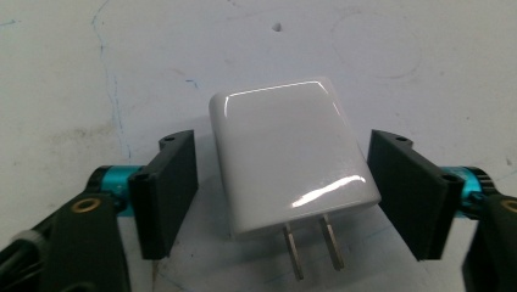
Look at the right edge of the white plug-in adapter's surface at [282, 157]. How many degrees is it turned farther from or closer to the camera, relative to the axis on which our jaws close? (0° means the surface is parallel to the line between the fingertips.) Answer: 3 degrees farther from the camera
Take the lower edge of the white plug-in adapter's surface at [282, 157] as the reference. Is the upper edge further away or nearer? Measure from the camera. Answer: further away
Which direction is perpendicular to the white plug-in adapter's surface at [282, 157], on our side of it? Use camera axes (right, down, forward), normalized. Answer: x=0.05, y=-0.41, z=-0.91
